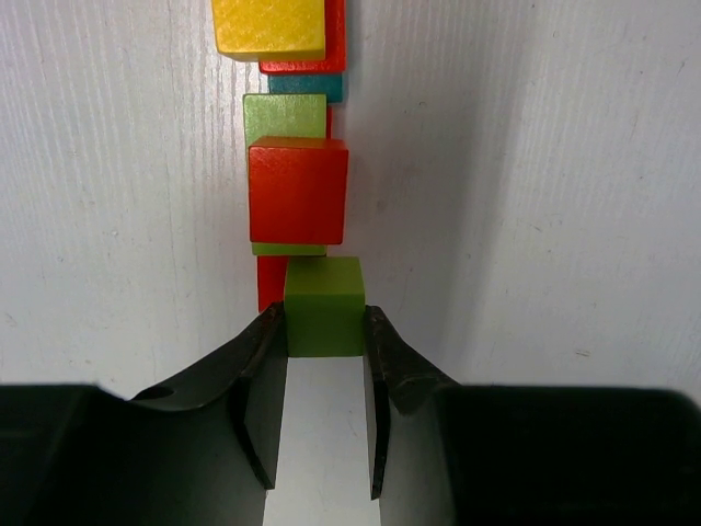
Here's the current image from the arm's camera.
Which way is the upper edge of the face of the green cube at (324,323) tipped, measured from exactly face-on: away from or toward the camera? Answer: Toward the camera.
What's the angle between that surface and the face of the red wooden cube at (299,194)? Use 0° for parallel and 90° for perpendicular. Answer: 3 degrees.
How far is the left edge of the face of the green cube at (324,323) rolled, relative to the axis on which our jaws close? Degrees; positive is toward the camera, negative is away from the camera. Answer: 2
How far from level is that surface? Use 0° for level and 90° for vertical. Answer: 3 degrees.
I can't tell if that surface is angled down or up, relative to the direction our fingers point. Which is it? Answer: Up.
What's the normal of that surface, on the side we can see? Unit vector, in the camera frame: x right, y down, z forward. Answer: [0.05, 0.42, -0.91]
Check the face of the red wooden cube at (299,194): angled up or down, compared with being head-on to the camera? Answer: Down.
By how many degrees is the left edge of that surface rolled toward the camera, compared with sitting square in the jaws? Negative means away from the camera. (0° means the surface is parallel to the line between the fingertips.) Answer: 4
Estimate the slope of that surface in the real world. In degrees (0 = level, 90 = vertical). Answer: 2 degrees.
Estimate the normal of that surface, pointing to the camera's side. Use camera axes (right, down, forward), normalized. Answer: [0.08, 0.38, -0.92]
